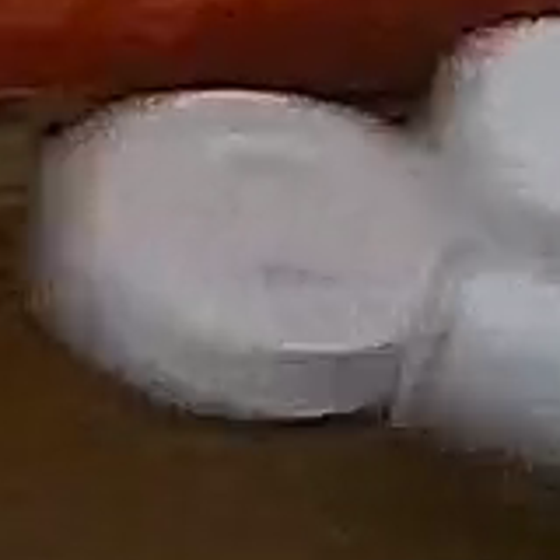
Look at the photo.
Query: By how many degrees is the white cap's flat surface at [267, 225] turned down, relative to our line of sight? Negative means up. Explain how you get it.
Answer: Normal (right, down, forward): x=0.17, y=-0.73, z=-0.66
Result: -49
